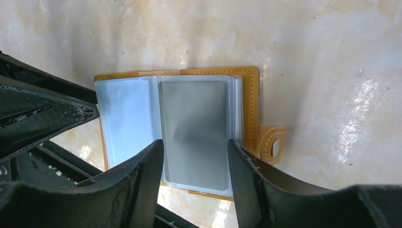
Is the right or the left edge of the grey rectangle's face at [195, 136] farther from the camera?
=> left
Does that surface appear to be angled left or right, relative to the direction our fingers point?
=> left
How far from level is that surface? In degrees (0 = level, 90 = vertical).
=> 4 deg
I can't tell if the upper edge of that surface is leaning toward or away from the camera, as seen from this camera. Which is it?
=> toward
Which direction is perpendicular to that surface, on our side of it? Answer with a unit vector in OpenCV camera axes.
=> [-0.37, 0.16, -0.92]
